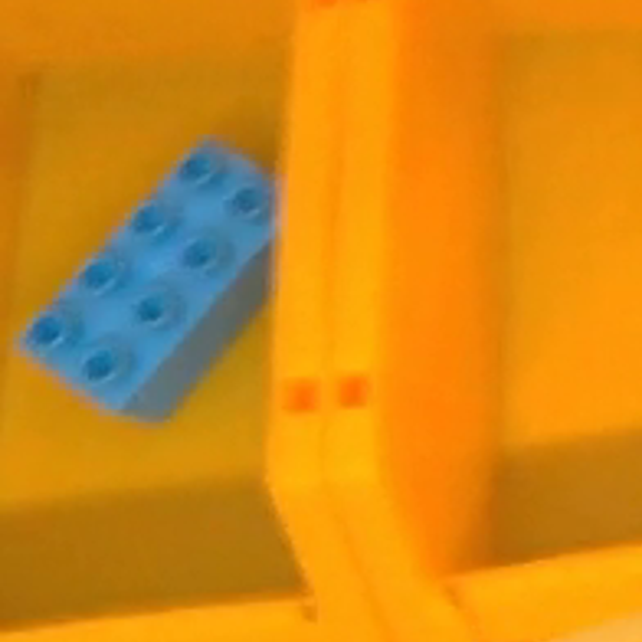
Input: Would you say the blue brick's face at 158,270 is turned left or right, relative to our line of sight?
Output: Left.
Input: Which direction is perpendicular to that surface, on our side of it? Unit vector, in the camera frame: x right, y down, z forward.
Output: [-0.38, -0.23, -0.89]
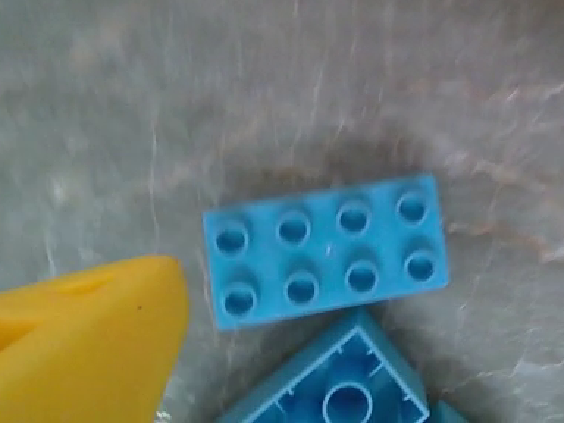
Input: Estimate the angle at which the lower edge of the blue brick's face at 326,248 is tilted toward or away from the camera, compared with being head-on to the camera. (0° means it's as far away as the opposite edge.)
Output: Away by 9°.
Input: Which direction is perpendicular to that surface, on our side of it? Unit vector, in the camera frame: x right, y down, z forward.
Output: [-0.11, 0.10, -0.99]
